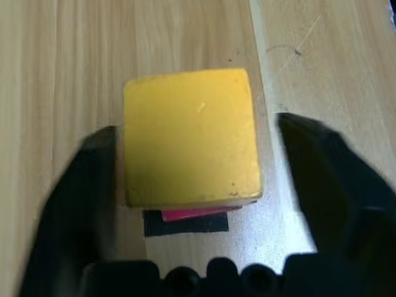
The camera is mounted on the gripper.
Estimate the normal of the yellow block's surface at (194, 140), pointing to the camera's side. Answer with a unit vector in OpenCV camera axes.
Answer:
(-0.12, -0.19, -0.97)
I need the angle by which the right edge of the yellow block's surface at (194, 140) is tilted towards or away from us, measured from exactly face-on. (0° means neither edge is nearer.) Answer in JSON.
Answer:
{"direction": "towards", "degrees": 8}
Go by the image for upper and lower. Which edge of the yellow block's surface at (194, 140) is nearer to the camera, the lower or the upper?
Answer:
Lower.
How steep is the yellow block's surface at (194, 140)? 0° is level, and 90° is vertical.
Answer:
8°.
